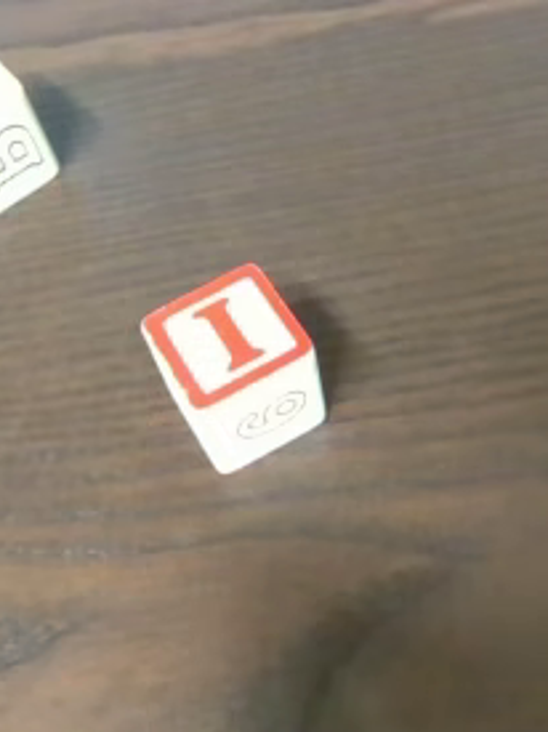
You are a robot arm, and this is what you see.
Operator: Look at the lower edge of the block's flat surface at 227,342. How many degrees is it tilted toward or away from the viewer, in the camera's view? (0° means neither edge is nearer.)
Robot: 35° toward the viewer
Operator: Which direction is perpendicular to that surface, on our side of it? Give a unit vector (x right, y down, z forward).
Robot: x=-0.14, y=-0.54, z=-0.83
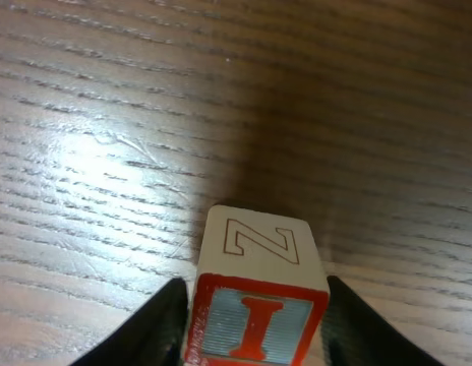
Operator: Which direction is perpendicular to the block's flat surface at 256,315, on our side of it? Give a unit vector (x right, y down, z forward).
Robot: x=-0.01, y=0.33, z=-0.94
